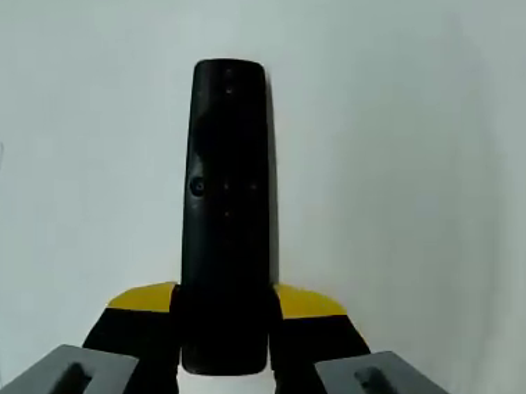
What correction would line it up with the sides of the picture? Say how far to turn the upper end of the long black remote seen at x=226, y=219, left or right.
Turn it left by 1 degree.

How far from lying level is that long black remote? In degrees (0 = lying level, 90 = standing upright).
4 degrees.

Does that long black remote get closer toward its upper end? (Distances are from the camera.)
No.

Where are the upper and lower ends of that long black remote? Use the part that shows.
x=228, y=60 and x=224, y=375

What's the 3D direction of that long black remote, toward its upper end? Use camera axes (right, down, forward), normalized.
(-0.02, -0.98, 0.19)

